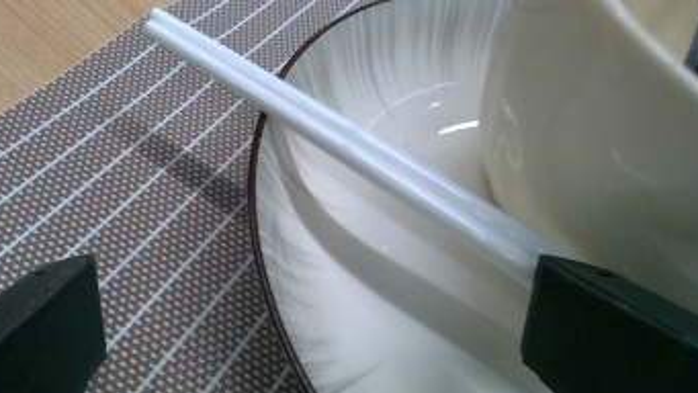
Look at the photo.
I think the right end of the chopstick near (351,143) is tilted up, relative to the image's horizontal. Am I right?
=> Nope
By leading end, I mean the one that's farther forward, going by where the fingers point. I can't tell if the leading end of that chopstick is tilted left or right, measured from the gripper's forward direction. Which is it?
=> Left
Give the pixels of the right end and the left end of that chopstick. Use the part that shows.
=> (559,273) and (148,18)
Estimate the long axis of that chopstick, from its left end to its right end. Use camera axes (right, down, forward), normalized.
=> (0.84, 0.55, -0.07)
